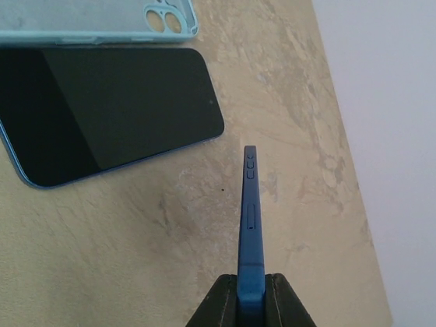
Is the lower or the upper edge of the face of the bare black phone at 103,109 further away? the upper edge
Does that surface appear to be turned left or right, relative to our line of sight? right
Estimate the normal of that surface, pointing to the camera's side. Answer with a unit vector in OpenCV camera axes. (0.68, -0.15, -0.72)
